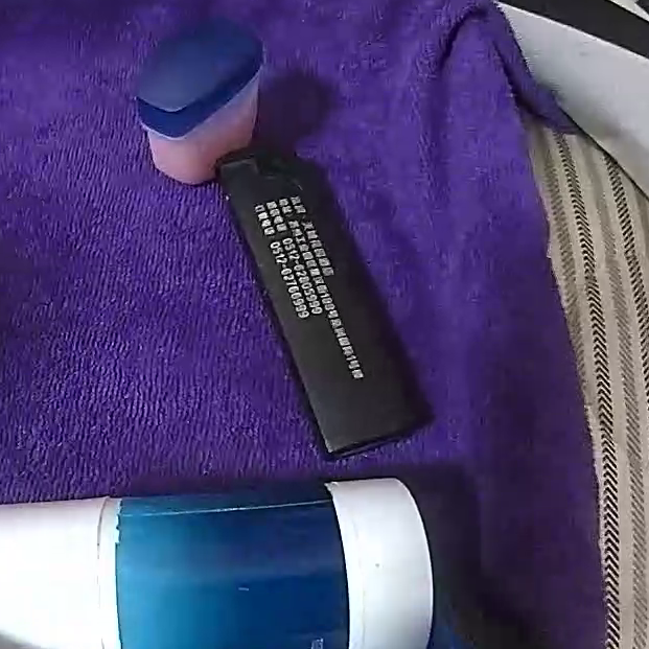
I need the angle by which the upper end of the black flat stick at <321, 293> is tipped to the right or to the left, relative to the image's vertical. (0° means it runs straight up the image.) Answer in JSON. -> {"direction": "left", "degrees": 23}
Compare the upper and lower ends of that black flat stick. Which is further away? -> upper
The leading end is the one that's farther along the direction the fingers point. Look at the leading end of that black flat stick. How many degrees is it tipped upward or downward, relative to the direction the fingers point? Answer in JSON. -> {"direction": "up", "degrees": 53}
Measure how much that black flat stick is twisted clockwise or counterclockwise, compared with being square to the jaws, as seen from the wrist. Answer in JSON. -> {"direction": "CCW", "degrees": 20}
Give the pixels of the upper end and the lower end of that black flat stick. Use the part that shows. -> <254, 144> and <382, 445>
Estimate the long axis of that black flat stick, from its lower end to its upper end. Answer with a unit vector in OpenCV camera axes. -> [-0.35, -0.86, 0.38]
